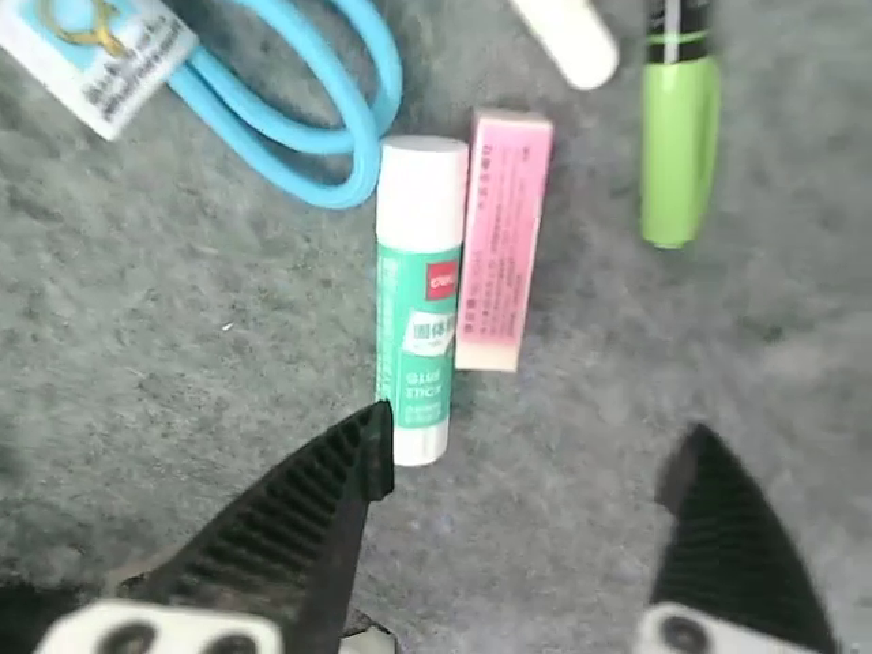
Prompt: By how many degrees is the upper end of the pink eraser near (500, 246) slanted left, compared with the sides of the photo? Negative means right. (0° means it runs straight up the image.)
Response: -7

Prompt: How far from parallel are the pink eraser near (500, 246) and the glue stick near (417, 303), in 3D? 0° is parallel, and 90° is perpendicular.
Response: 3 degrees

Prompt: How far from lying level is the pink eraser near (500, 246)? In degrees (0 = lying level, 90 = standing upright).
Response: 2 degrees

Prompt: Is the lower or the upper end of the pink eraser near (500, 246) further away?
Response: The lower end

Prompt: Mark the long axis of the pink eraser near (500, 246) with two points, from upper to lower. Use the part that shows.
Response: (516, 111) and (484, 372)

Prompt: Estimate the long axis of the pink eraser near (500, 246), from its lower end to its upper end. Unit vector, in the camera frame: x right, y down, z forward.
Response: x=0.08, y=-0.91, z=-0.40

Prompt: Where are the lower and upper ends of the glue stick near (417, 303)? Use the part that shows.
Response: (411, 466) and (422, 136)

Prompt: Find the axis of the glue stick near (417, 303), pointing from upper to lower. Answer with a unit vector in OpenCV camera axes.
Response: x=-0.04, y=0.93, z=0.38

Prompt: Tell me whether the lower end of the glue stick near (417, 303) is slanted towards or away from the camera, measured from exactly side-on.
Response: Away from the camera

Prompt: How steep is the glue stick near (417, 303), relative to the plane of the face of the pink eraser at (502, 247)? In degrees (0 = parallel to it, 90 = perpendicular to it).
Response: 2 degrees

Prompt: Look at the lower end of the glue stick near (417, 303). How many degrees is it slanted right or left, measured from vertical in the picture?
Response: Left by 2 degrees

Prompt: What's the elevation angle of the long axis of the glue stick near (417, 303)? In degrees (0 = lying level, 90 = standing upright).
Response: 4 degrees

